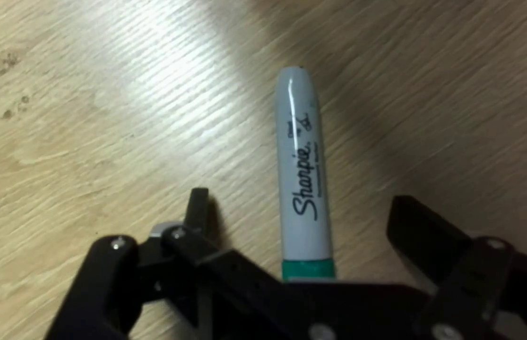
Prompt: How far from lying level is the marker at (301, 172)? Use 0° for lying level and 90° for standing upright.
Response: 2 degrees.

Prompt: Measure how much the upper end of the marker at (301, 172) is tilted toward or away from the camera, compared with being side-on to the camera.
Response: Away from the camera by 8 degrees.

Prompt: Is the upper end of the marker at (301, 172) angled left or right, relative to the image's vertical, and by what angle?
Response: Left by 5 degrees.

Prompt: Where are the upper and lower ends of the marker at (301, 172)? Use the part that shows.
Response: (293, 66) and (310, 280)

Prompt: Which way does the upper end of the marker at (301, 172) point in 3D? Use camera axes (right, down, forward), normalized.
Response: [-0.06, -0.99, 0.14]

